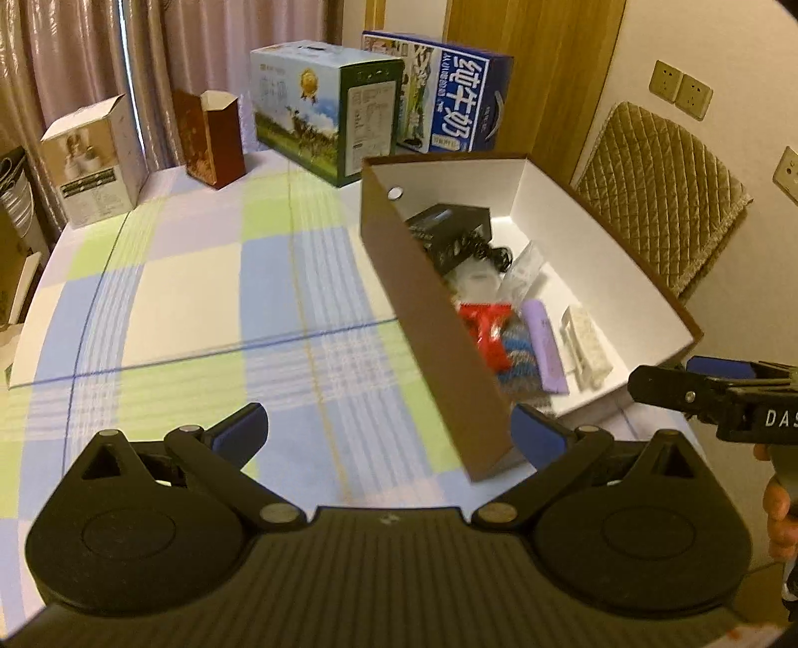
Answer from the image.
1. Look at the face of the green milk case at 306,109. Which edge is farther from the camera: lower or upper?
the lower edge
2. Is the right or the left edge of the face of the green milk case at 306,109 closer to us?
the right edge
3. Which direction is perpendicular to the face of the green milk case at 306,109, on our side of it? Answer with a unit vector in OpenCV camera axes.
(-0.69, 0.52, -0.50)
